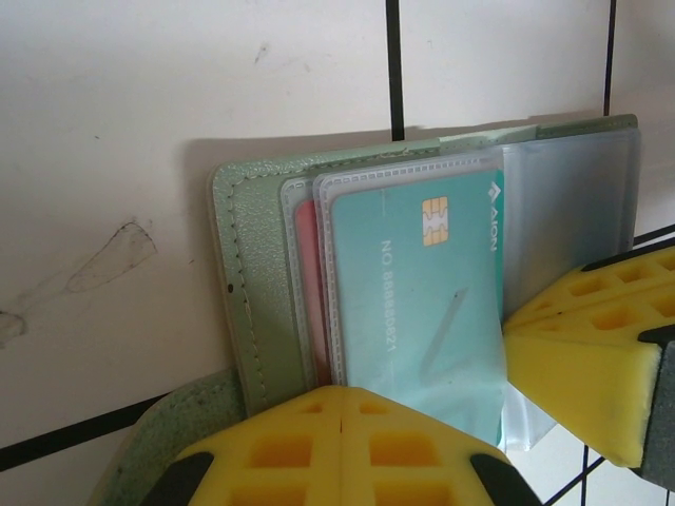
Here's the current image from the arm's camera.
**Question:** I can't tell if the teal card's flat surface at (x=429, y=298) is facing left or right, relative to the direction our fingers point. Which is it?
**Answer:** Right

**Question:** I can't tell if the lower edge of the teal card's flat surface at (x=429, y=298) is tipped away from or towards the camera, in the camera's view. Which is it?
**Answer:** Away

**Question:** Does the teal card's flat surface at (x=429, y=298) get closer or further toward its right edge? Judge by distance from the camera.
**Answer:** Further

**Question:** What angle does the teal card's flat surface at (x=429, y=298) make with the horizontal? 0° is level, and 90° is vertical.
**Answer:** 3 degrees

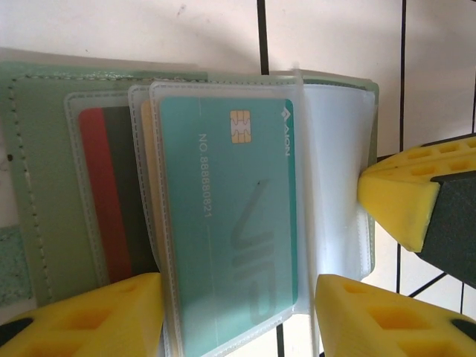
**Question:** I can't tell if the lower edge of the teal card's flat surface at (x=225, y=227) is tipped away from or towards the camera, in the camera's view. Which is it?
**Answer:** Away

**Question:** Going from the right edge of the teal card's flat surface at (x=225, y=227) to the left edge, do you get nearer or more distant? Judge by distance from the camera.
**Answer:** Nearer

